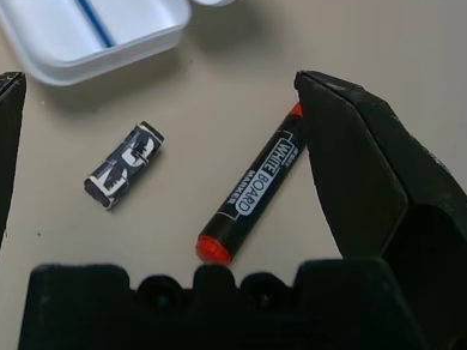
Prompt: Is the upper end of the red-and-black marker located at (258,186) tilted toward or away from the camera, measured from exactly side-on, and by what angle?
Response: Away by 29 degrees.

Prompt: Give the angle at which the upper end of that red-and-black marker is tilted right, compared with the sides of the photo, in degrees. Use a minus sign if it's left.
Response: 34

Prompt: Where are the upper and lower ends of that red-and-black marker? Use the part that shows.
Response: (309,111) and (206,262)

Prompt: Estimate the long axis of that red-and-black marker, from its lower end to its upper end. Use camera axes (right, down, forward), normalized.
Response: (0.53, -0.71, 0.46)

